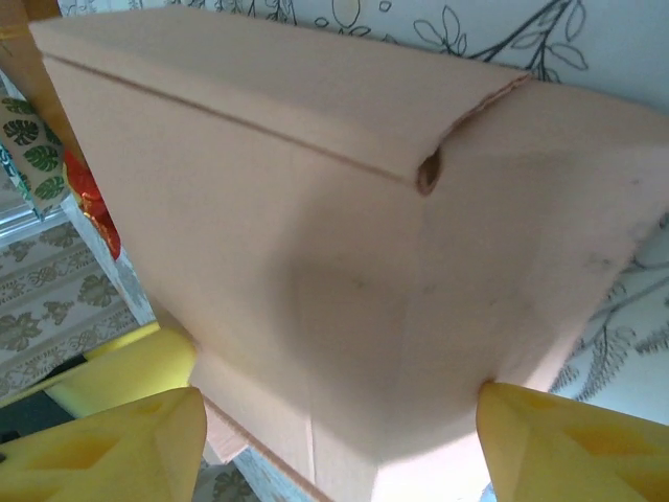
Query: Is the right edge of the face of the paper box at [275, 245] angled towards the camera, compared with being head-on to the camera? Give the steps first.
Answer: Normal (right, down, forward): (-0.60, 0.51, -0.61)
Result: Yep.
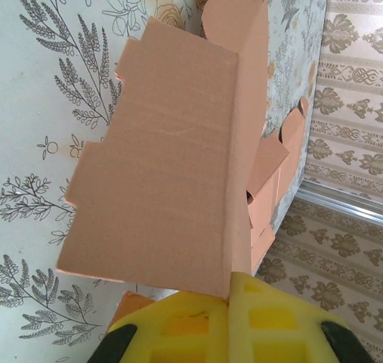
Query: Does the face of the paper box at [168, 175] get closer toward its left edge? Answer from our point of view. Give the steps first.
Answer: Normal (right, down, forward): (0.23, -0.37, -0.90)
Result: Yep.
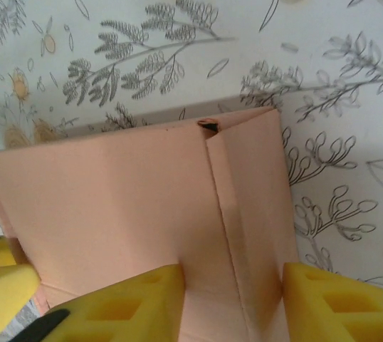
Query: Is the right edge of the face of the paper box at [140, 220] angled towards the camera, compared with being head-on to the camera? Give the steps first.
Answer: Normal (right, down, forward): (-0.59, 0.33, -0.73)
Result: Yep.
